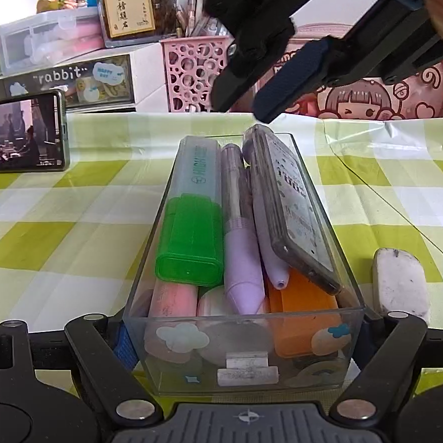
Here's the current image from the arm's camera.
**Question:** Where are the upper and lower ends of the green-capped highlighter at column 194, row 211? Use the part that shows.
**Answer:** column 201, row 137 and column 188, row 285

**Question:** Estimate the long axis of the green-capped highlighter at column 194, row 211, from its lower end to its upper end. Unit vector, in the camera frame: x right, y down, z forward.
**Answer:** (-0.02, -0.54, 0.84)

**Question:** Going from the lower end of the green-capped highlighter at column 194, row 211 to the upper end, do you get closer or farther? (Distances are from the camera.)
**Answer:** farther

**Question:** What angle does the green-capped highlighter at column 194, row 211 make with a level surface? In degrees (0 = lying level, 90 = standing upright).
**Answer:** 1 deg

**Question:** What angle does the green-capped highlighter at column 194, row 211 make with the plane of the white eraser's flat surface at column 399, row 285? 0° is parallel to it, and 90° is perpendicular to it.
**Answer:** 1 deg

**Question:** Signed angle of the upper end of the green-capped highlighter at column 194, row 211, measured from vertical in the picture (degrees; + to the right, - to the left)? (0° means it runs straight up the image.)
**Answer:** 5

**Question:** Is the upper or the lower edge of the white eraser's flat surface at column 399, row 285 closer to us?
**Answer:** lower

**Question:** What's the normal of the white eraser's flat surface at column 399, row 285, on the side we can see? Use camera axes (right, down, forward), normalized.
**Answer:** (-0.04, -0.83, -0.55)

